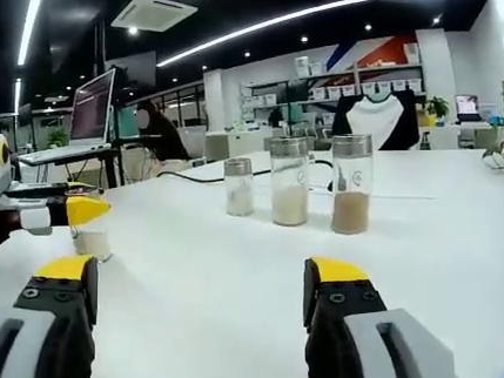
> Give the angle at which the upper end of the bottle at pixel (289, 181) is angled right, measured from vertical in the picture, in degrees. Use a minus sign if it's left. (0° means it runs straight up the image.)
-2
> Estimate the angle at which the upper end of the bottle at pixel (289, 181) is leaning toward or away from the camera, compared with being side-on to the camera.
13° toward the camera
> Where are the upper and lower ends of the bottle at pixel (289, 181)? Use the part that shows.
(287, 137) and (290, 225)
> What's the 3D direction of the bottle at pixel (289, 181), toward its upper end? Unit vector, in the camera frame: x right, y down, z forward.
(-0.06, -0.97, -0.23)
